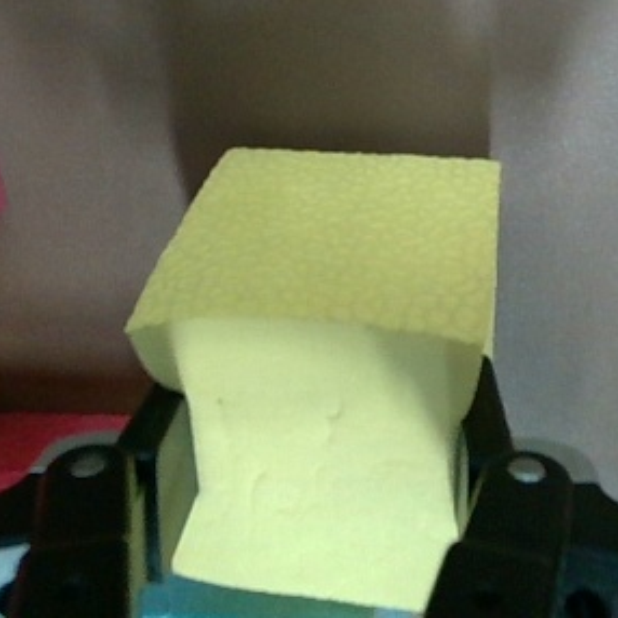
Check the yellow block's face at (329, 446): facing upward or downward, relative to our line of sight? down
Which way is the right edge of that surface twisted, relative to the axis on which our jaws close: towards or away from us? towards
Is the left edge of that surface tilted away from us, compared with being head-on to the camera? yes
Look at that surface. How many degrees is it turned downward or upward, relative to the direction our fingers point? down by 18 deg
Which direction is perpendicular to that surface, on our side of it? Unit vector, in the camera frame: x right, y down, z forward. (-0.21, 0.58, -0.78)
